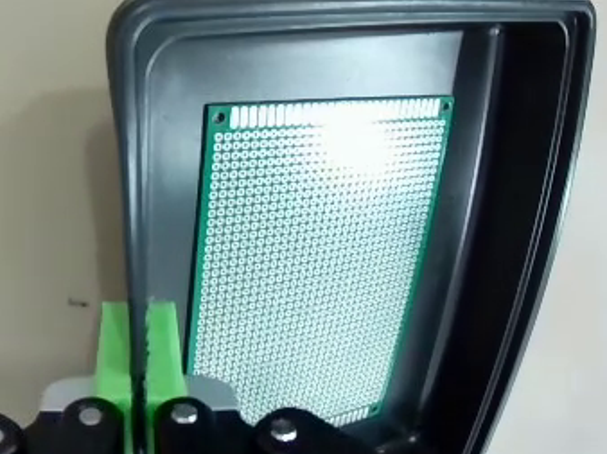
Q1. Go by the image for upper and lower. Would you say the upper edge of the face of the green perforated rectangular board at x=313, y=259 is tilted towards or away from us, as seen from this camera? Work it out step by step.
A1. Normal (right, down, forward): (0.48, 0.42, -0.77)
Result: Towards.

